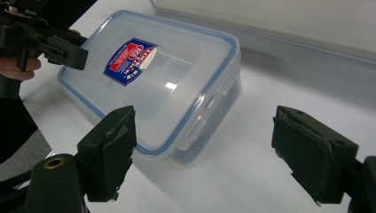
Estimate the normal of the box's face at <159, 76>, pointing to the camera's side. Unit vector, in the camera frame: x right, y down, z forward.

x=-0.33, y=-0.46, z=-0.82

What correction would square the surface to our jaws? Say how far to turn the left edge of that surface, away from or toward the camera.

Turn it 20° toward the camera

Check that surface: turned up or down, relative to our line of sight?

Up

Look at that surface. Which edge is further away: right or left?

The left edge

